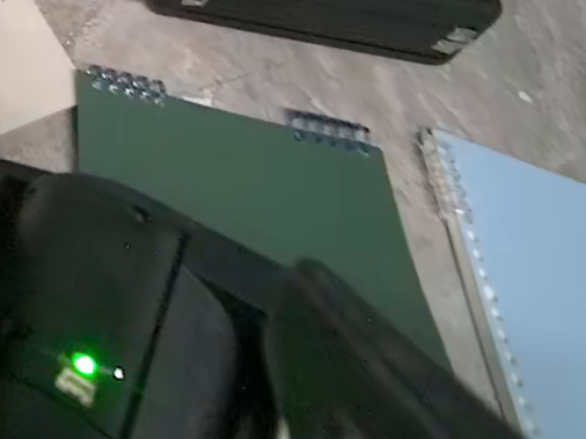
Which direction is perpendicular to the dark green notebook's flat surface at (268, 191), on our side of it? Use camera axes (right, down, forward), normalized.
x=0.53, y=-0.42, z=-0.73
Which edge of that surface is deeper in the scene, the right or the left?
right
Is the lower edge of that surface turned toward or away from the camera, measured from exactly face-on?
toward
